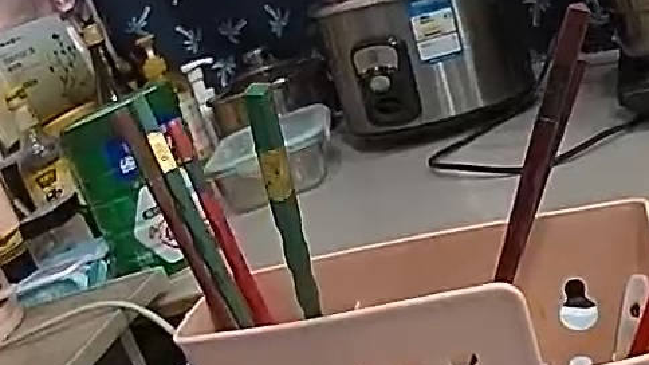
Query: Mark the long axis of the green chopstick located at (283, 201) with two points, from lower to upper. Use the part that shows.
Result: (314, 319) and (255, 83)
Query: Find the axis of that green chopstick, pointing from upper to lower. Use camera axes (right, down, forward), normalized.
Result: (0.17, 0.79, 0.59)
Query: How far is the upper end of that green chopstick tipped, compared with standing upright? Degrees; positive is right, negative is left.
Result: 4
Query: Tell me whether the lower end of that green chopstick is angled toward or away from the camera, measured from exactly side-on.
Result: Away from the camera.
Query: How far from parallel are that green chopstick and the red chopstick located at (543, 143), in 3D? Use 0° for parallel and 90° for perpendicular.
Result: 24°.
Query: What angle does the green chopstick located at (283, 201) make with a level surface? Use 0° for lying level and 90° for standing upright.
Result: 68°.
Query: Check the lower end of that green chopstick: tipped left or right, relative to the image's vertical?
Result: Right.
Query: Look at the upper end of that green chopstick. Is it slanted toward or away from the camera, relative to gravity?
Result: Toward the camera.
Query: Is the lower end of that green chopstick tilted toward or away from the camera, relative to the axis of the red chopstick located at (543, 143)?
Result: Away from the camera.
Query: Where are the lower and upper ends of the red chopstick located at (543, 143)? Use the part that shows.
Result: (504, 284) and (584, 4)
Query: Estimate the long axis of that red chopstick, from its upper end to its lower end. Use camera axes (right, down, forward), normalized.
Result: (-0.13, 0.93, 0.35)
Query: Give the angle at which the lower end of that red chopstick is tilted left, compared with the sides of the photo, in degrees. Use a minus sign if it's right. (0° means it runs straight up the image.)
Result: 16
